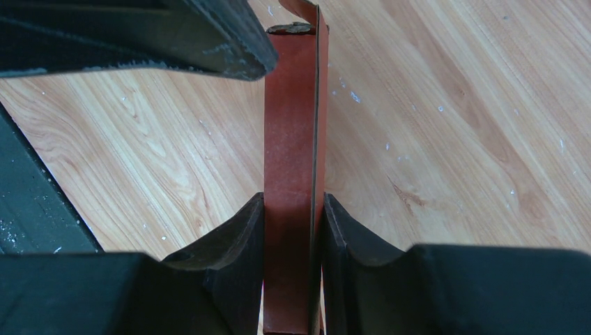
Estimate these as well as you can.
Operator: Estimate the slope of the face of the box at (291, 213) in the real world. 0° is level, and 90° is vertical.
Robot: 3 degrees.
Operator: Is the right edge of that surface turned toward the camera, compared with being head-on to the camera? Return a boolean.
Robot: True
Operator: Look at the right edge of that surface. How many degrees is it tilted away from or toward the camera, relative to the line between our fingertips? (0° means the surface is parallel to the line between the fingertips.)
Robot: Toward by 9 degrees.
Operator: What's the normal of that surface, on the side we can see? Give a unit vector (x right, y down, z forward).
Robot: [-0.15, 0.06, -0.99]
